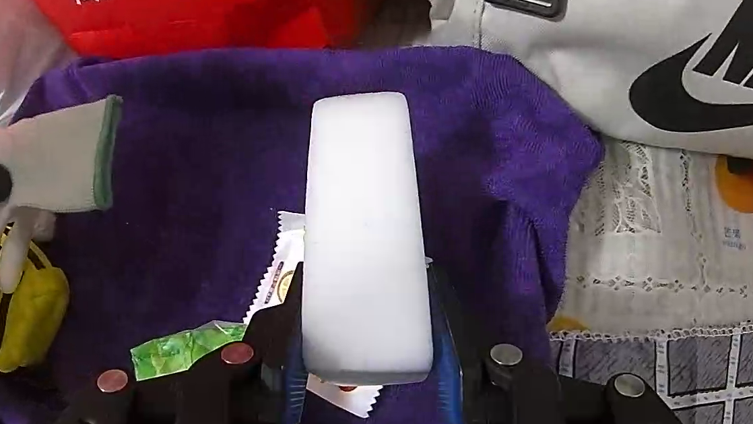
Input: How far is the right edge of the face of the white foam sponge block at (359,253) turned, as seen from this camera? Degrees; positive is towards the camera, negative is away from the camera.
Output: 6
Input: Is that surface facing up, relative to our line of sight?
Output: Yes
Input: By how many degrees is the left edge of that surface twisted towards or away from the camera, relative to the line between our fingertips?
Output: Away by 4 deg
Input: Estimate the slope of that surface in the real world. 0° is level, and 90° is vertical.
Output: 7 deg
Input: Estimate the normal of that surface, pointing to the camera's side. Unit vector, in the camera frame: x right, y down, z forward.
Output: [-0.06, -0.39, -0.92]
